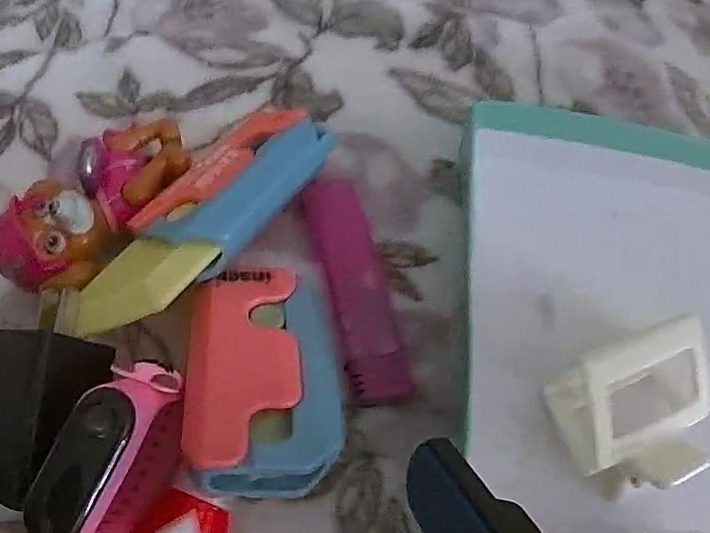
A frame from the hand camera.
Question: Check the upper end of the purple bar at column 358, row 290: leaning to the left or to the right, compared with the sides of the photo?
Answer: Left.

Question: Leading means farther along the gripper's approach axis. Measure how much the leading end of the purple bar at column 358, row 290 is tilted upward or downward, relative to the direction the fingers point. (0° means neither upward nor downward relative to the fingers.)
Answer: 47 degrees up.

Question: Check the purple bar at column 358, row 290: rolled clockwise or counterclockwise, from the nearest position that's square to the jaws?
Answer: CCW.

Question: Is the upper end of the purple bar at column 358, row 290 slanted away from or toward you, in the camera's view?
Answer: Away.

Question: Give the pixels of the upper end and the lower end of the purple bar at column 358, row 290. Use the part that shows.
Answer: column 321, row 176 and column 389, row 405

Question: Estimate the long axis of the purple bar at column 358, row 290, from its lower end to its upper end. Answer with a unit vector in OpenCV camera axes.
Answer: [-0.27, -0.86, 0.43]

